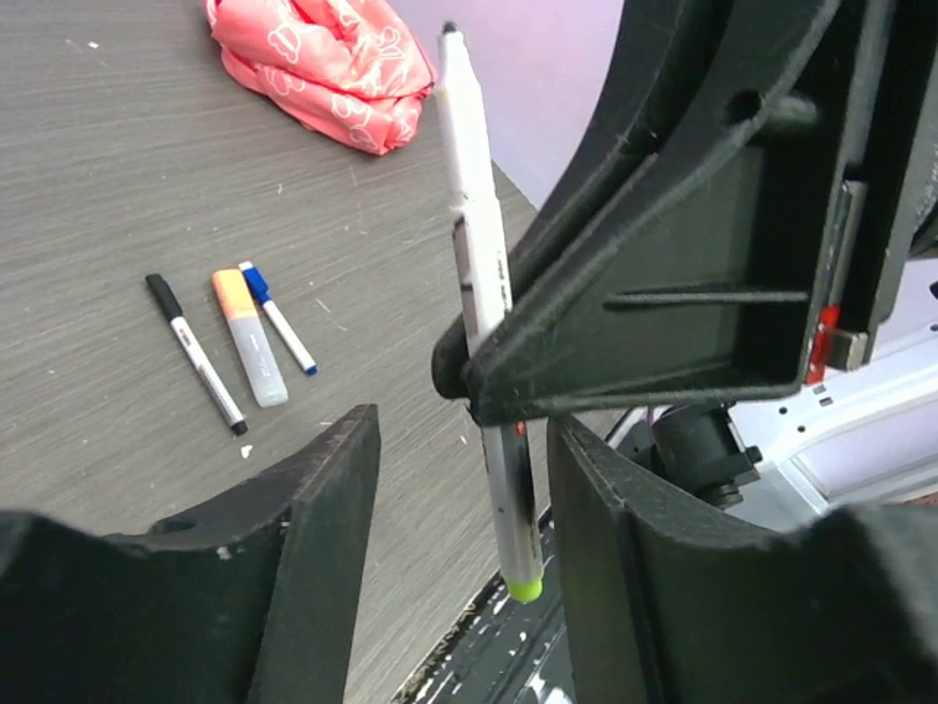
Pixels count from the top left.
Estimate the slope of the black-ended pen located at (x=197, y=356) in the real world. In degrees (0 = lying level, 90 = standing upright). 0 deg
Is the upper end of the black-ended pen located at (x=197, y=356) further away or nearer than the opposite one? further away
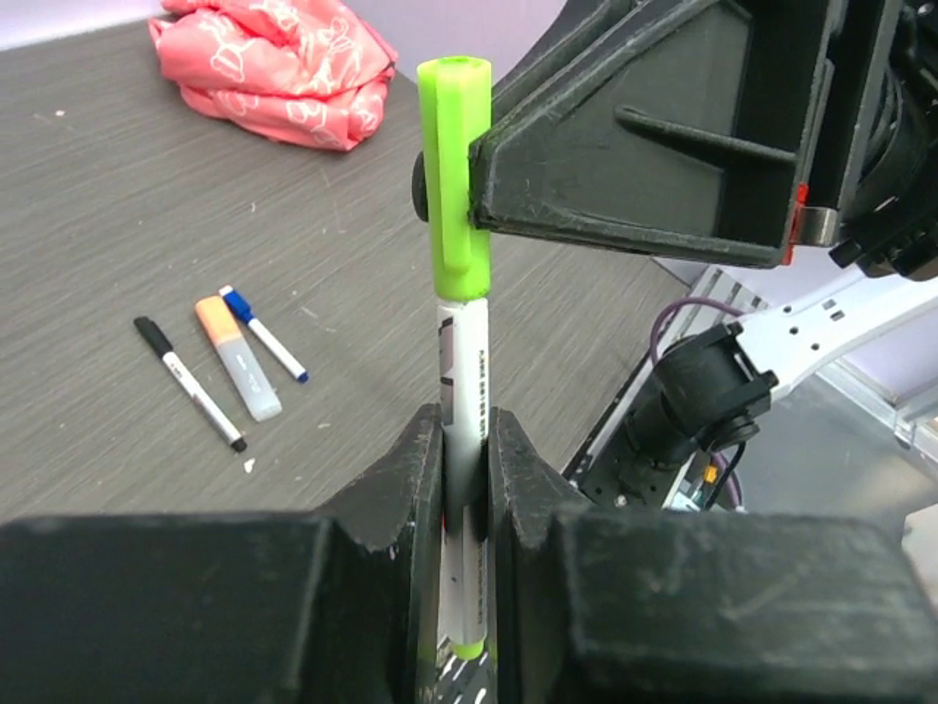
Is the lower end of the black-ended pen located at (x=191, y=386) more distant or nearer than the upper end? nearer
